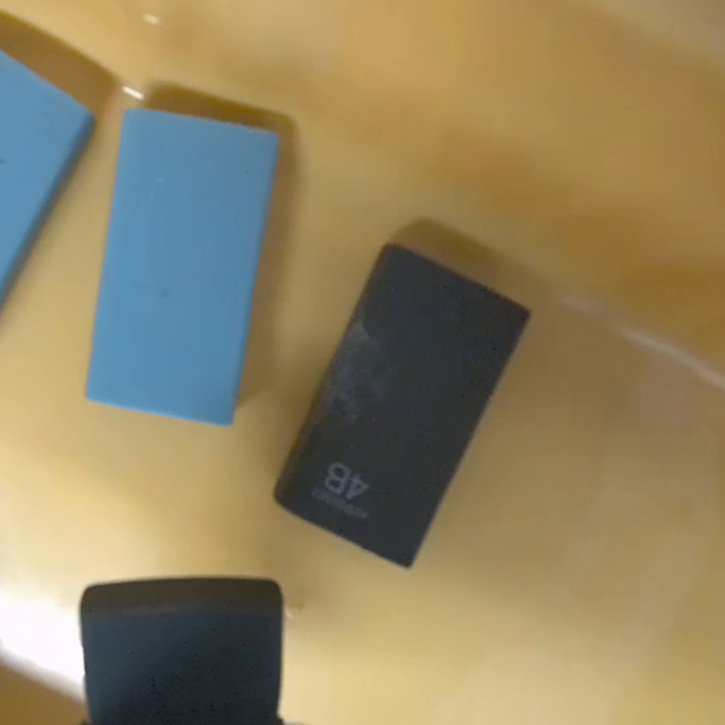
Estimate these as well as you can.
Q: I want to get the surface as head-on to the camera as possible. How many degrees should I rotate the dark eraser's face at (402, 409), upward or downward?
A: Turn it up by 10°.
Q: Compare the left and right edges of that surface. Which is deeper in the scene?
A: Right.
